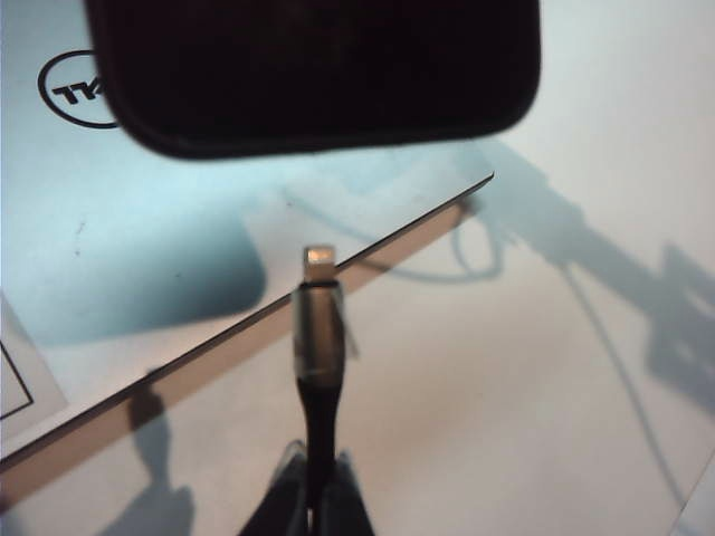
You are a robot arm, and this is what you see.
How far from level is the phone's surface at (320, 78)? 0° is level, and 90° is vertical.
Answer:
32°
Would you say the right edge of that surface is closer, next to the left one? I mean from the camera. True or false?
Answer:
false
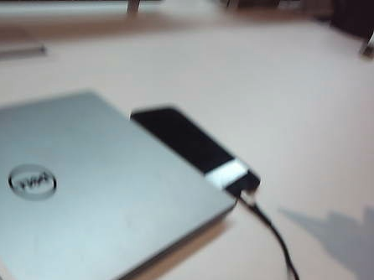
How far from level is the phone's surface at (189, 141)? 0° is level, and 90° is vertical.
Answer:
0°
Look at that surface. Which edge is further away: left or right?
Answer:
right
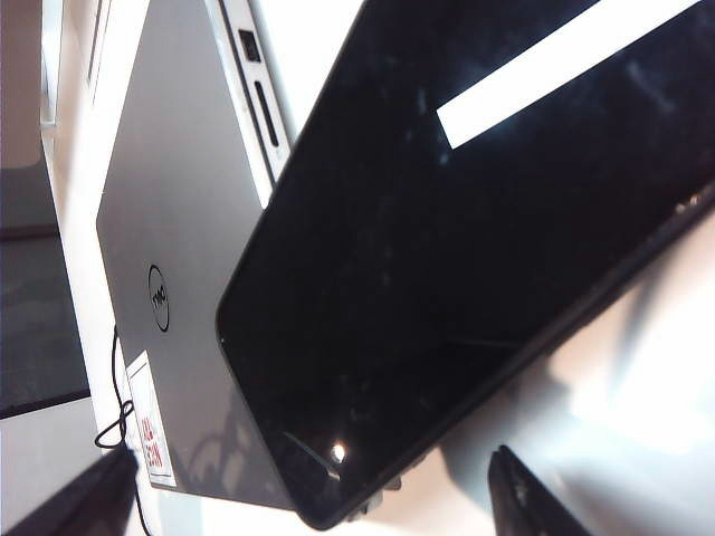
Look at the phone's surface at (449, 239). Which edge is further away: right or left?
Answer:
left
